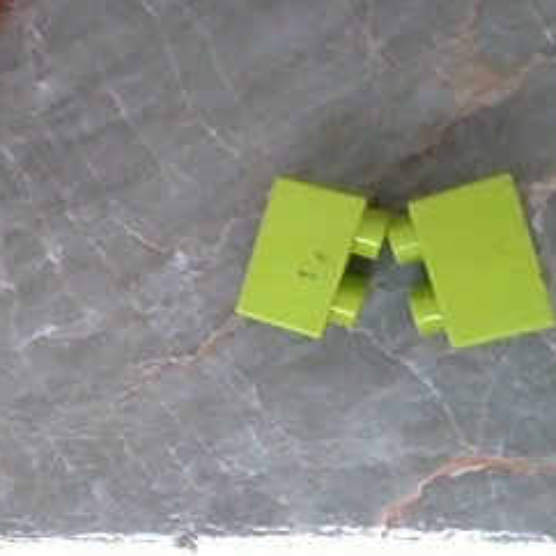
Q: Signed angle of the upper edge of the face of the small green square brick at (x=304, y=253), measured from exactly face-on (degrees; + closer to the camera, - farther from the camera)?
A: 5
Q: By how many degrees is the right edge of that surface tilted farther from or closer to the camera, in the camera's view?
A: 8° closer.
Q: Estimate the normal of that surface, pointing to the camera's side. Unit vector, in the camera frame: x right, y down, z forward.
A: [-0.16, 0.10, -0.98]
